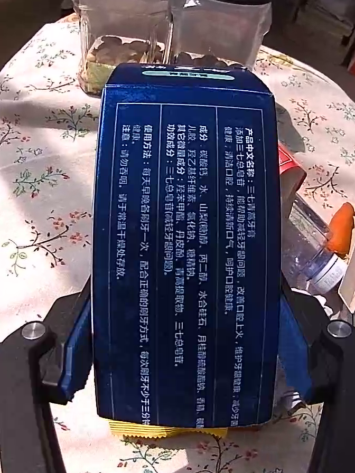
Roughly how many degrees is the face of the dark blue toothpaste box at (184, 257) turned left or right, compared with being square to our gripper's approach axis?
right by 4 degrees

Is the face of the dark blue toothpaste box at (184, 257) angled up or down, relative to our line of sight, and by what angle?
down by 3 degrees

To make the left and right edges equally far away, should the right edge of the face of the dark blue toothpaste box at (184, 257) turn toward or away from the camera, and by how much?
turn it toward the camera by 4 degrees

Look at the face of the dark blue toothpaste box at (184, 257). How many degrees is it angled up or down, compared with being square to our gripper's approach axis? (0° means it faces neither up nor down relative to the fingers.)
up by 24 degrees

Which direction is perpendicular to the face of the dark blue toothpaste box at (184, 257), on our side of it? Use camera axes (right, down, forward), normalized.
x=0.05, y=0.00, z=-1.00

